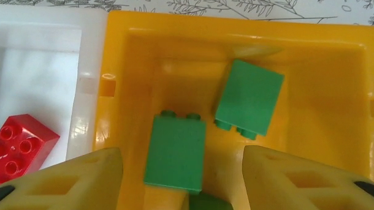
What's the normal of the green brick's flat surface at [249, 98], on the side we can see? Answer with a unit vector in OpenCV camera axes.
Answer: [-0.08, 0.09, -0.99]
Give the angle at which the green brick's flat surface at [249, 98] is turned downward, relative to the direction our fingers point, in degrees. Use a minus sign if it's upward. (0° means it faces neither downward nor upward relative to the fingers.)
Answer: -29
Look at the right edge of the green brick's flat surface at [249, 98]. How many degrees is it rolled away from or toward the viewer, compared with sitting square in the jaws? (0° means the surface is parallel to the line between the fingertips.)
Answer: toward by 6°
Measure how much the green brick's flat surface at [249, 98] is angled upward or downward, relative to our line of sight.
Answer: down by 3°
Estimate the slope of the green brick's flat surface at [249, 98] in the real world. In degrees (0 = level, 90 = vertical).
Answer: 4°
